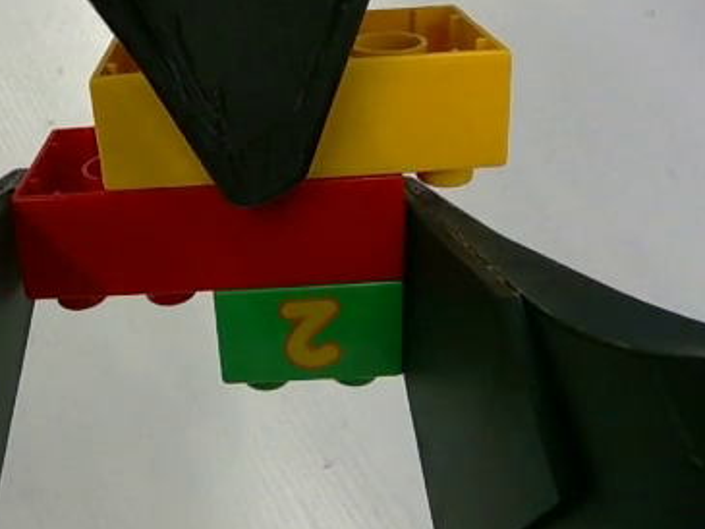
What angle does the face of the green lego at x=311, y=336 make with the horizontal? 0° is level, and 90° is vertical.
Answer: 42 degrees
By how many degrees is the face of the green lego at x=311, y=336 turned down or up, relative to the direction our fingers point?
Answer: up by 29 degrees
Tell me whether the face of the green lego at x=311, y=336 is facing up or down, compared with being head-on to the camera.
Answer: down
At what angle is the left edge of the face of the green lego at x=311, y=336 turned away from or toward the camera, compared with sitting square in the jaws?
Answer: away by 3 degrees
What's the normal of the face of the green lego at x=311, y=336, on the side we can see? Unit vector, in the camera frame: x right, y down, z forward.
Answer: (0.10, 0.55, -0.83)
